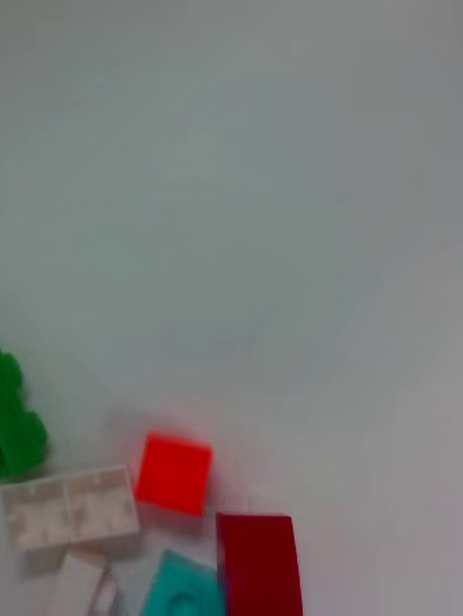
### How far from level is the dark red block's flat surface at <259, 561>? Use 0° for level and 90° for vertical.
21 degrees

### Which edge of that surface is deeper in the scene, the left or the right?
Right

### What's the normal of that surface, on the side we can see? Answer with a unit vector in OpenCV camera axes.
[0.22, -0.32, -0.92]

